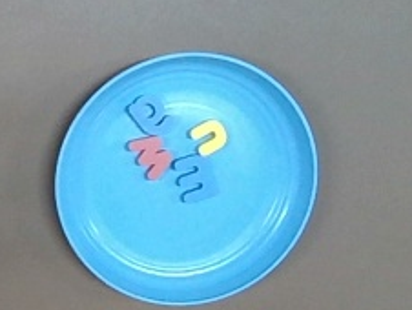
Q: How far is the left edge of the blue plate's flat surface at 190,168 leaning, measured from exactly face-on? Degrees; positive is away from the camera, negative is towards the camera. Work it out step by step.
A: Normal (right, down, forward): (0.21, 0.17, -0.96)
Result: -11
